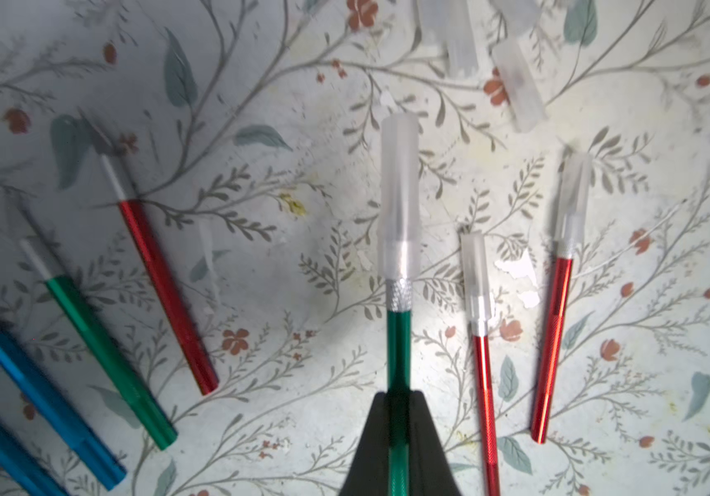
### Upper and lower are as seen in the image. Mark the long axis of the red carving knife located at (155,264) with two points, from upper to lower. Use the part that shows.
(88,111) and (211,391)

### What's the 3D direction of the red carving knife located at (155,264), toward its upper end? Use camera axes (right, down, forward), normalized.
x=-0.36, y=-0.93, z=-0.05

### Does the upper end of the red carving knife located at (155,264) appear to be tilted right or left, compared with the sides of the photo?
Left.

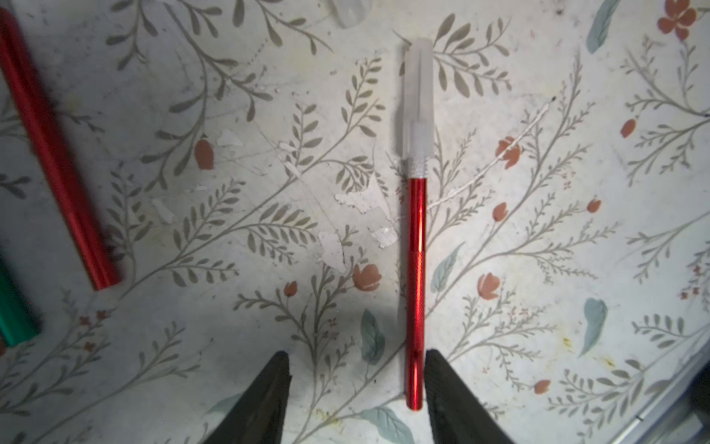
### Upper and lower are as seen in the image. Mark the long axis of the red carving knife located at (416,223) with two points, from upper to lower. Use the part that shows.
(419,38) and (413,410)

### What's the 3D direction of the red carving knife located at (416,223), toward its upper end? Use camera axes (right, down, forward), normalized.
x=-0.01, y=-0.99, z=-0.10

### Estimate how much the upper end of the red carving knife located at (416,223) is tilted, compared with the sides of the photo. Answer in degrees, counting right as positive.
1

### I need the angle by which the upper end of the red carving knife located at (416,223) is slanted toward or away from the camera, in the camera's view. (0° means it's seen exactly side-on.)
9 deg toward.

